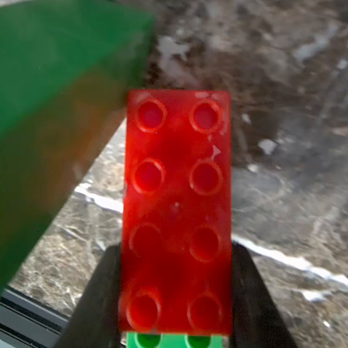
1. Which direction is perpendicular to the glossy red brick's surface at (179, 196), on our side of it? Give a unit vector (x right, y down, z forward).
[-0.03, 0.09, -1.00]
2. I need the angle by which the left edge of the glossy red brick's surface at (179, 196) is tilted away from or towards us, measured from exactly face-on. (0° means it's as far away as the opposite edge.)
Away from us by 1 degree.
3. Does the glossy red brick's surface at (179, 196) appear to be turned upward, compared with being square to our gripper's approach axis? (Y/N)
Y
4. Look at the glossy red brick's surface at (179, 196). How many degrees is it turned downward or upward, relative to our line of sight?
Downward by 9 degrees.
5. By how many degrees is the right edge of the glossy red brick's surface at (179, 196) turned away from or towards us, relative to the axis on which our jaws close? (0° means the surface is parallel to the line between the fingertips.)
Towards us by 2 degrees.
